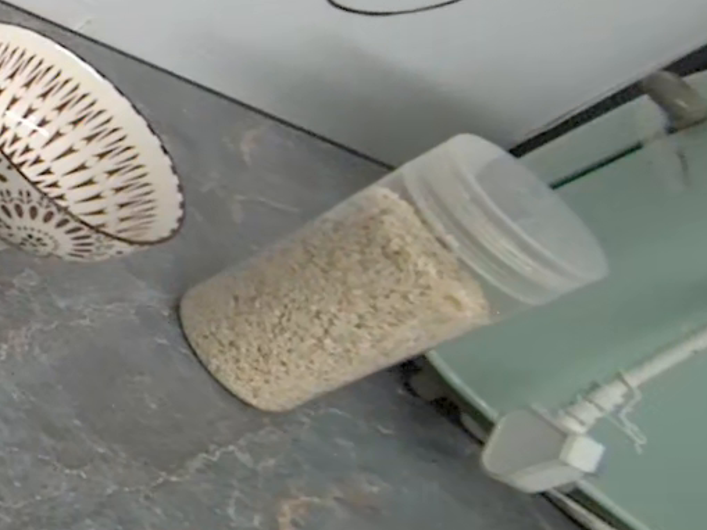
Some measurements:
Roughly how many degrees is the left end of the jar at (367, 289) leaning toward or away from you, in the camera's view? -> 19° away
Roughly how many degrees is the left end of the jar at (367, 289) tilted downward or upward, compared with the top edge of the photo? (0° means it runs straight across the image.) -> 26° down
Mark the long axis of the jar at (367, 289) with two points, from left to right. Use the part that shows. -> (207, 368) and (557, 195)
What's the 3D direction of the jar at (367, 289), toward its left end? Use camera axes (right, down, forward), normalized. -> (-0.78, 0.54, 0.31)
